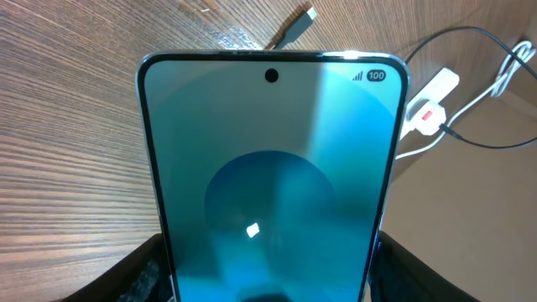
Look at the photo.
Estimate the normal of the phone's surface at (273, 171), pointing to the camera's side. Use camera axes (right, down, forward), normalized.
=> [0.00, 0.35, -0.94]
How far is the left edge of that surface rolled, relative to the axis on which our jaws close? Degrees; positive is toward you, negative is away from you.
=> 0
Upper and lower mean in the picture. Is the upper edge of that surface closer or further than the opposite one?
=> closer
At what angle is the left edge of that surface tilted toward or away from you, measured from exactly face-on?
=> 1 degree toward
